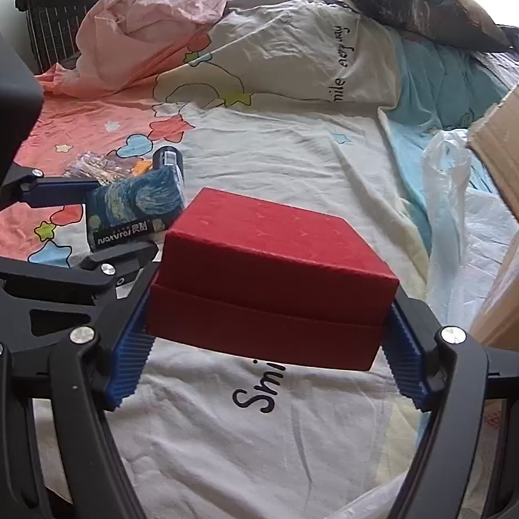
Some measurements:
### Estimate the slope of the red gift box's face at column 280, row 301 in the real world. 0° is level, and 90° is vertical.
57 degrees

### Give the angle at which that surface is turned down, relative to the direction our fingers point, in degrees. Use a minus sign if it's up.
-8

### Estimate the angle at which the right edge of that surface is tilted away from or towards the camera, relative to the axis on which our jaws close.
2 degrees away from the camera

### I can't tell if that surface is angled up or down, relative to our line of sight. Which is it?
down

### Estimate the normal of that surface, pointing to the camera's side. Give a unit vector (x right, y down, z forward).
(0.01, 0.35, -0.94)

